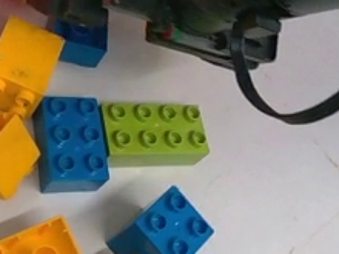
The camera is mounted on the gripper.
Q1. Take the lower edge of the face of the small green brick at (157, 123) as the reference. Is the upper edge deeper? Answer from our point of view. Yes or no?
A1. yes

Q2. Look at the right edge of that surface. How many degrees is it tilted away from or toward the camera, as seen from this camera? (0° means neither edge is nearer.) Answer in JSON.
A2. {"direction": "away", "degrees": 28}

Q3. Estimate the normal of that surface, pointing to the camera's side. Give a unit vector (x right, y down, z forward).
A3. (0.43, -0.45, -0.79)

